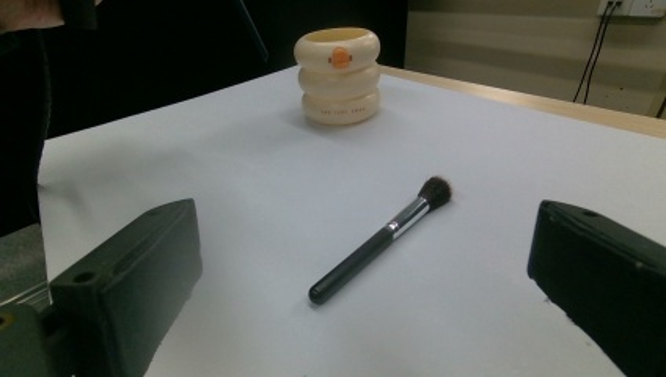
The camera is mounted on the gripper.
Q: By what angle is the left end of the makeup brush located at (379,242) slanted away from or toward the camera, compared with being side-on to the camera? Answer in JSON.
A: {"direction": "toward", "degrees": 35}
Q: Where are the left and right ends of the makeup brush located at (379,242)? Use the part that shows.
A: (311,300) and (447,184)
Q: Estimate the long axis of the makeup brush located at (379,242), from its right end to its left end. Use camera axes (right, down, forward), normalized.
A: (-0.71, 0.46, -0.53)
